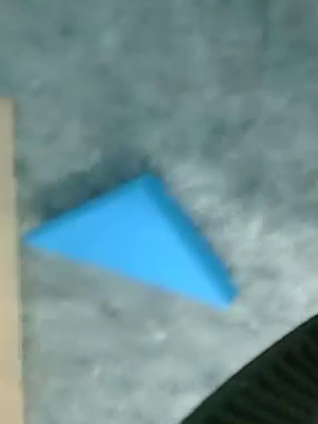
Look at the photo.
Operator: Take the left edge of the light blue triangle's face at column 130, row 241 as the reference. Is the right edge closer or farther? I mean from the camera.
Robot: closer
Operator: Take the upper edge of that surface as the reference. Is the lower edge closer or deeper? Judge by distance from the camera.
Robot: deeper
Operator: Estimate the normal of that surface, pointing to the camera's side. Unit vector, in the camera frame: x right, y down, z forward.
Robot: x=-0.41, y=0.45, z=-0.79
